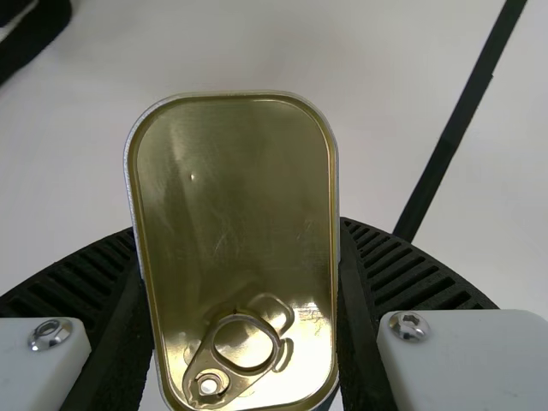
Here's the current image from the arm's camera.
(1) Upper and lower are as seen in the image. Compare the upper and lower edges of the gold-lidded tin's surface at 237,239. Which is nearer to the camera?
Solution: the upper edge
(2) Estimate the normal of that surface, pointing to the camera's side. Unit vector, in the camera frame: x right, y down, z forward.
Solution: x=0.09, y=0.10, z=-0.99
